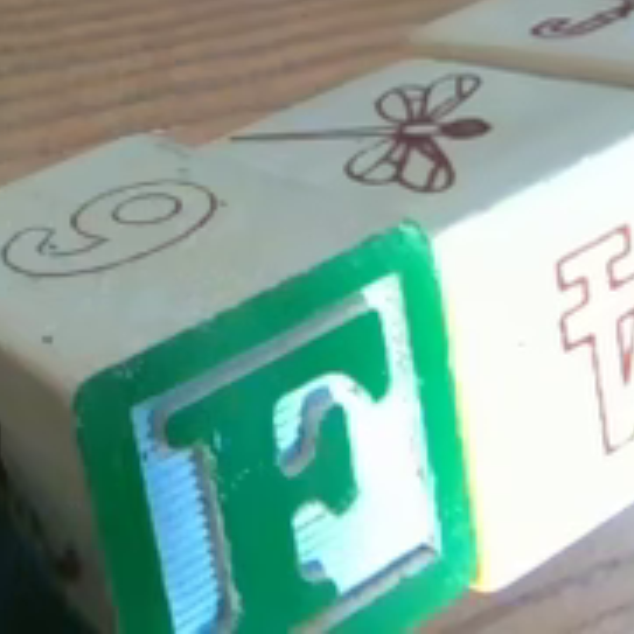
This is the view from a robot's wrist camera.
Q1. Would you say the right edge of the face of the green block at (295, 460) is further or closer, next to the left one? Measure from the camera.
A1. Further

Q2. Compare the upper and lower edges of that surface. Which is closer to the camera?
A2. Upper

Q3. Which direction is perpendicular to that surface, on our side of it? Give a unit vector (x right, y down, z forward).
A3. (0.67, 0.28, -0.69)

